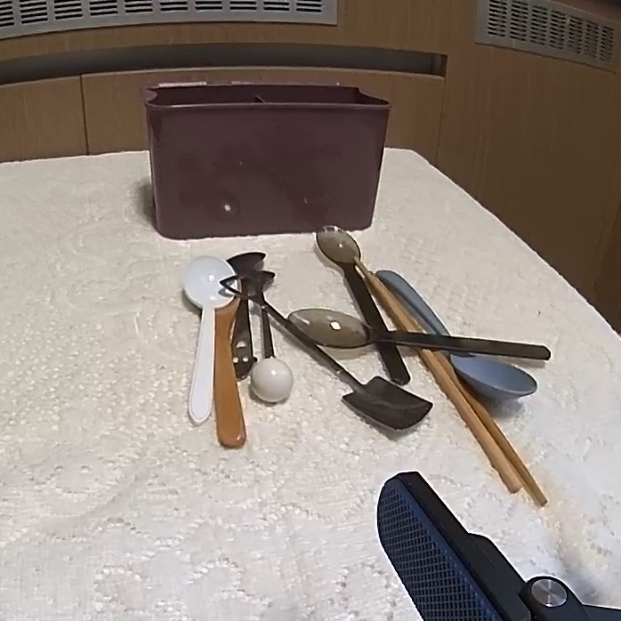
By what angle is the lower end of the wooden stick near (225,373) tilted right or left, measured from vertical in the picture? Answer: 4° right
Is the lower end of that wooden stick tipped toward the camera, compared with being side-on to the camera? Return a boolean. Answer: true
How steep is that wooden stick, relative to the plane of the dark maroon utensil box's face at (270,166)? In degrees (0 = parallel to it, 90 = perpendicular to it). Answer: 83°
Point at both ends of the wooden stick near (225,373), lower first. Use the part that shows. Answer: (229,447) and (220,300)
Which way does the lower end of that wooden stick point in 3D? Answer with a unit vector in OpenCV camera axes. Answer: x=0.17, y=0.62, z=-0.77
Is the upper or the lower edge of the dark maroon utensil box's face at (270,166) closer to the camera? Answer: the upper edge
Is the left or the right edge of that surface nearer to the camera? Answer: the left edge
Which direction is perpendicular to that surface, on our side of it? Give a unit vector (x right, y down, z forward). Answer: x=0.29, y=0.58, z=-0.76
